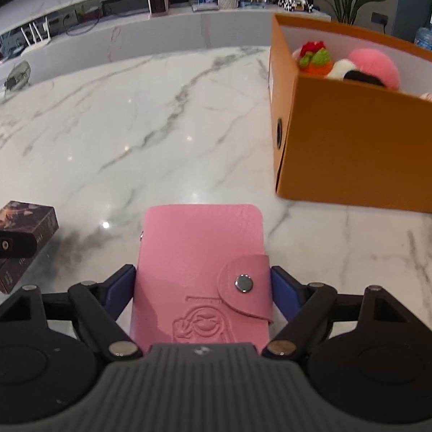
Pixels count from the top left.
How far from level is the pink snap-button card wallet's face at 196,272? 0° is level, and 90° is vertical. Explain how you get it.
Normal (right, down, forward): x=-0.04, y=-0.51, z=-0.86
Up: x=-0.03, y=-0.59, z=-0.81
Result: 5 degrees
